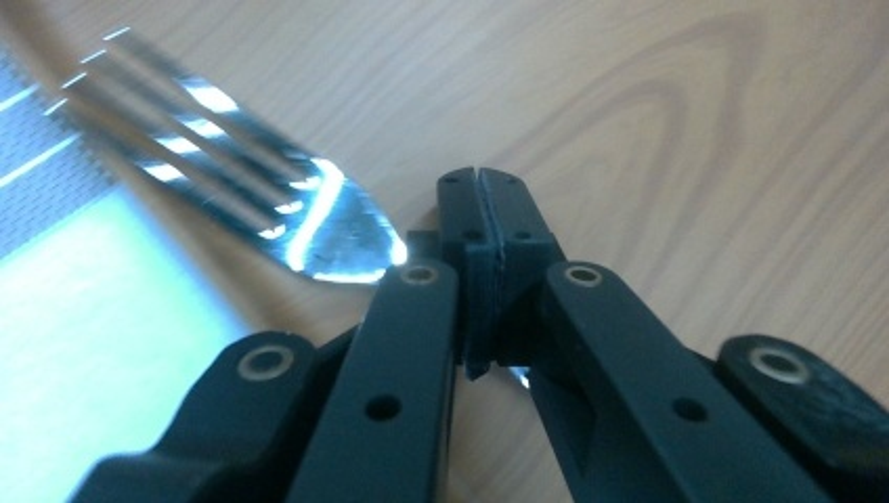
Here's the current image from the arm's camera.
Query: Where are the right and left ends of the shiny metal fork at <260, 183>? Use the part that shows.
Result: <396, 272> and <78, 66>
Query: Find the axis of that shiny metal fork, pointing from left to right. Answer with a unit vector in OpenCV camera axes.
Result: x=0.82, y=0.55, z=0.17
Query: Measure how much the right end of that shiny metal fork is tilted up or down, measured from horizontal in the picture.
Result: down by 33 degrees
